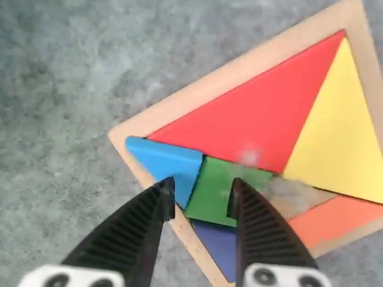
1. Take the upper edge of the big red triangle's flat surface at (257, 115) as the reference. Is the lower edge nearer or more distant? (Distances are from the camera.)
More distant.
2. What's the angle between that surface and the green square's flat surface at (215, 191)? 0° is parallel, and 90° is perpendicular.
3°.
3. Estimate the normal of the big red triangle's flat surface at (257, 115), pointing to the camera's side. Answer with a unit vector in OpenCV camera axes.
(0.02, 0.36, -0.93)
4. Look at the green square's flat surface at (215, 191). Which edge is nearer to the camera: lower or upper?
Upper.
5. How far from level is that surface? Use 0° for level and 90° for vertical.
2°.
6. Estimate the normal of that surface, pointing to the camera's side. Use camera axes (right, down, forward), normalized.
(0.01, 0.31, -0.95)
